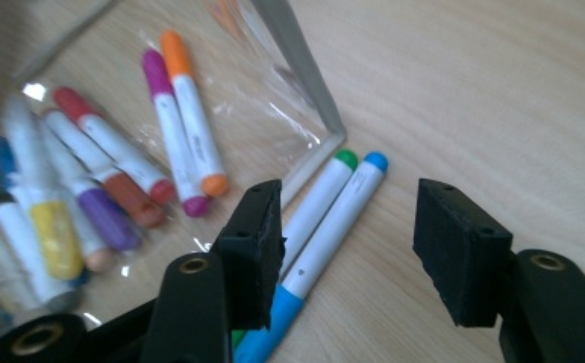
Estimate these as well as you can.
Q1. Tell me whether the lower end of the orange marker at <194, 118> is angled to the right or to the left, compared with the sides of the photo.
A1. Right

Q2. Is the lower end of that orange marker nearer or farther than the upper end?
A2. Nearer

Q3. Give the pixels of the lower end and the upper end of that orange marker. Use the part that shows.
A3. <217, 195> and <168, 30>

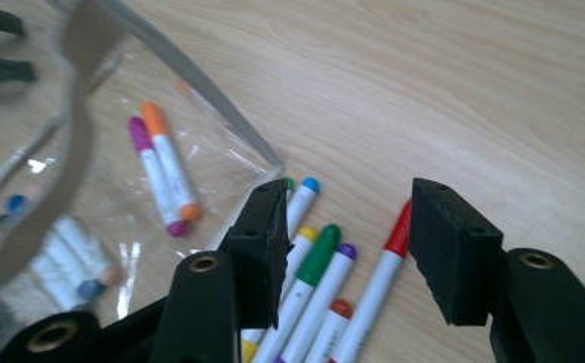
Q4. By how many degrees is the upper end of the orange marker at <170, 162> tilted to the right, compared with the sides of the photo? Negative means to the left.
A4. -21

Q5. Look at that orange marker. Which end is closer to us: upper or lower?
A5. Lower

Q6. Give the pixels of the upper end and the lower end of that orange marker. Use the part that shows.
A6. <146, 101> and <193, 220>

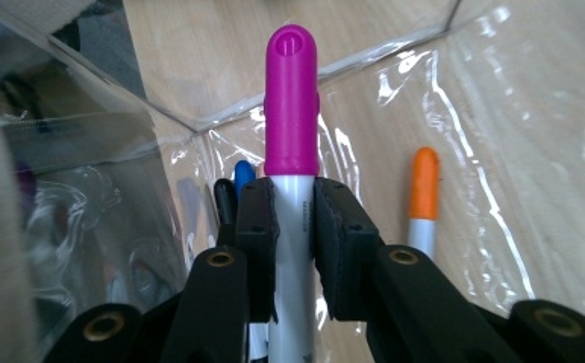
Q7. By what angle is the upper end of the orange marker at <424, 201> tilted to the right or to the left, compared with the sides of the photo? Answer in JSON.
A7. {"direction": "right", "degrees": 3}

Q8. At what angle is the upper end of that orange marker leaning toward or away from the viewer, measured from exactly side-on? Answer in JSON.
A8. {"direction": "away", "degrees": 7}

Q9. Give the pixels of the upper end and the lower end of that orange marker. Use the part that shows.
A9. <426, 147> and <421, 256>

